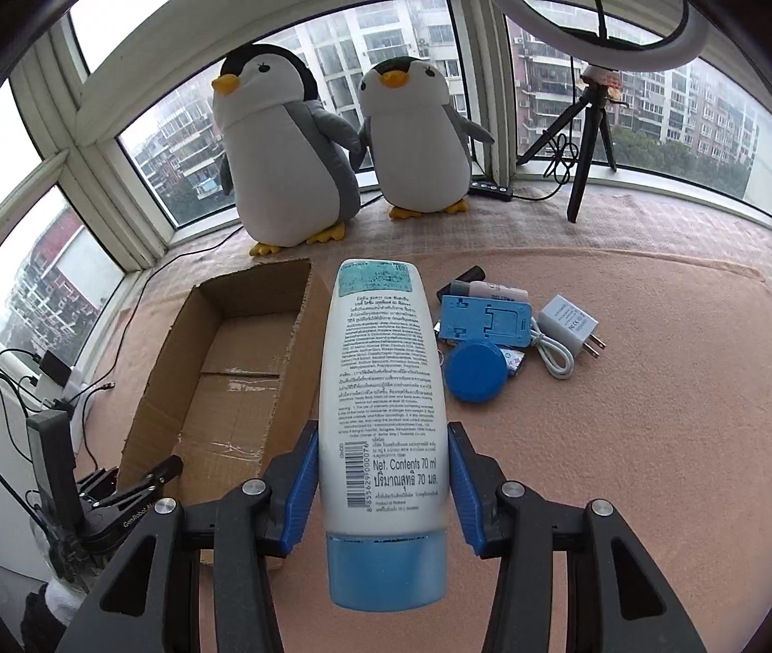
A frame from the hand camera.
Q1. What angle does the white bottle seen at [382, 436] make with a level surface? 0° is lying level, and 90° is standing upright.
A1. 9 degrees.

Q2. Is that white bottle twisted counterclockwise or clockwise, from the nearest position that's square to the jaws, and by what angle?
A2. 2 degrees counterclockwise.

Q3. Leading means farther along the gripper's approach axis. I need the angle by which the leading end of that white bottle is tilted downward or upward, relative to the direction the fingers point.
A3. 51 degrees upward.

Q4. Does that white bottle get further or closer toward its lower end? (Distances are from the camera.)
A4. Closer.

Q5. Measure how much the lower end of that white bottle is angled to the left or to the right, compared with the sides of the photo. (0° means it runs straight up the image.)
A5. 2 degrees to the right.

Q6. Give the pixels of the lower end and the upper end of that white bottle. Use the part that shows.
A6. [387, 611] and [377, 258]

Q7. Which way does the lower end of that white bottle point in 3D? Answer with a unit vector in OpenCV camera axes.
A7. x=0.03, y=0.88, z=-0.48

